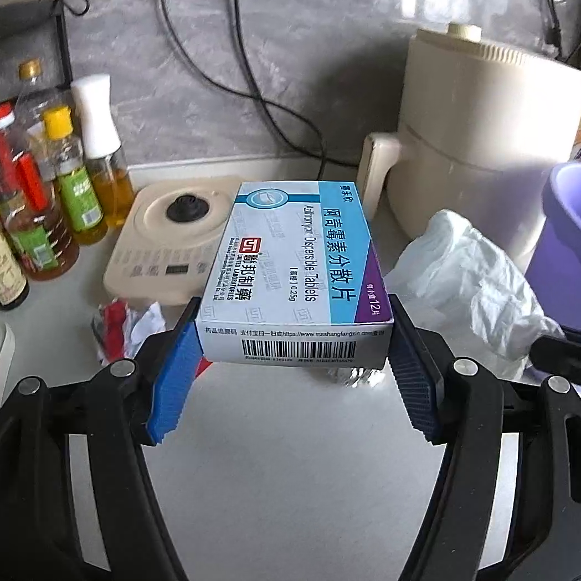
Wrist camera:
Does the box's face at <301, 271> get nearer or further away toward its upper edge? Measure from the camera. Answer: Further away
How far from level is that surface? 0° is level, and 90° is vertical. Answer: 3°
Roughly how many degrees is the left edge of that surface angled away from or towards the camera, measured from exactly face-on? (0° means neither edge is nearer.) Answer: Towards the camera by 2°
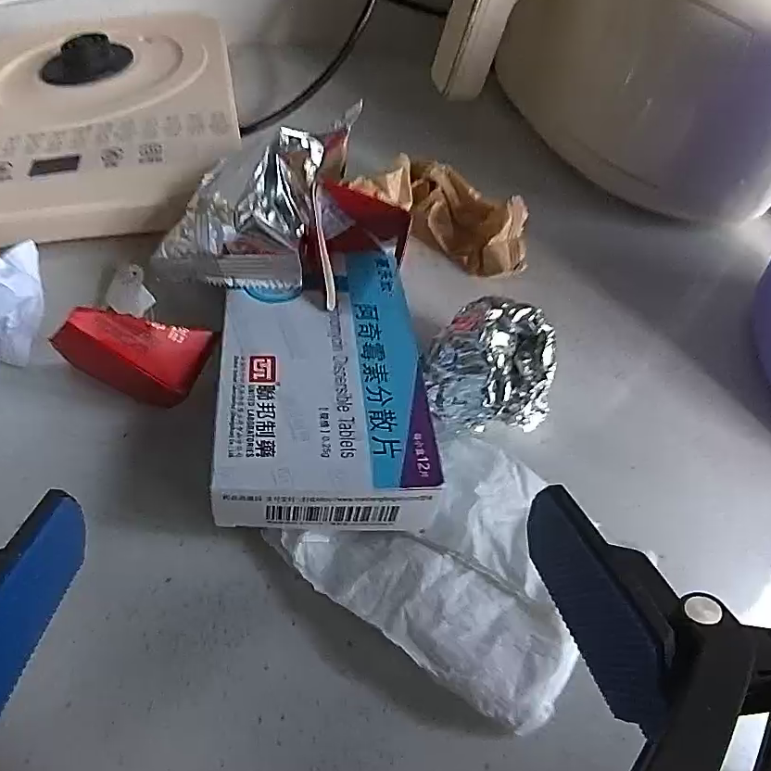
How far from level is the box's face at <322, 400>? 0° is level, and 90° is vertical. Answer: 4°
